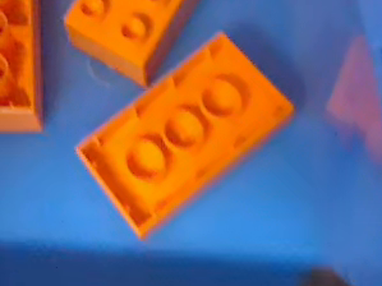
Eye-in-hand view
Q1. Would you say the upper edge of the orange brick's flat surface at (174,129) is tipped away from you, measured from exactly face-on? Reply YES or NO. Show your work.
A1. Normal (right, down, forward): x=-0.03, y=-0.28, z=-0.96
Result: YES

